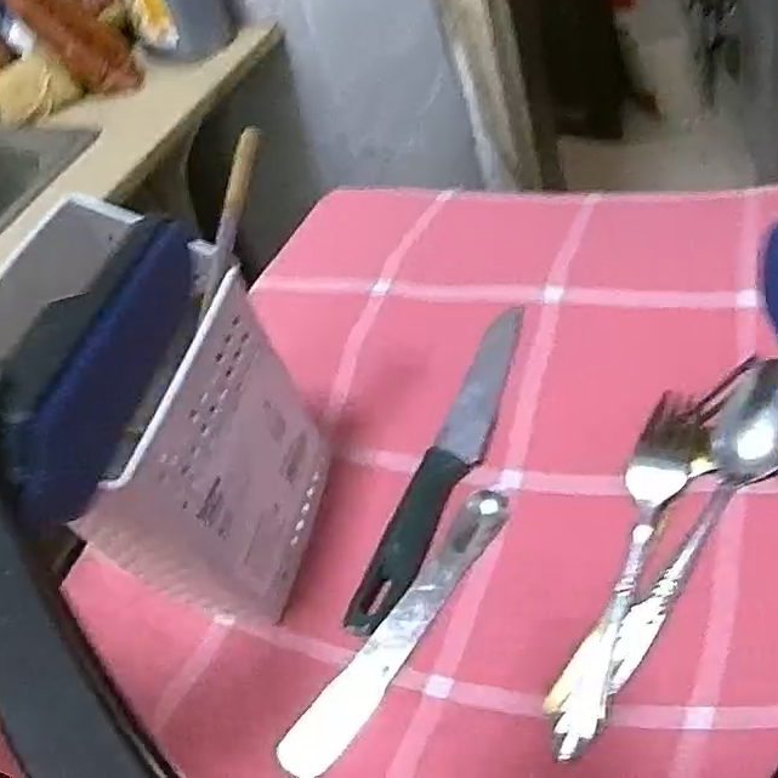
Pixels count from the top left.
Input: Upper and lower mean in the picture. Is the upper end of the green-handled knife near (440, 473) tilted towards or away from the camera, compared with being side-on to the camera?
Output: away from the camera
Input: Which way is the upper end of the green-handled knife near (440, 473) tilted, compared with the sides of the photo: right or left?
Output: right
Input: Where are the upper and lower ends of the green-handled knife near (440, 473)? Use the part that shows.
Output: (518, 307) and (357, 633)
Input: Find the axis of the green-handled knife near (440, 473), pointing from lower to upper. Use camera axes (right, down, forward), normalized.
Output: (0.44, -0.81, 0.38)
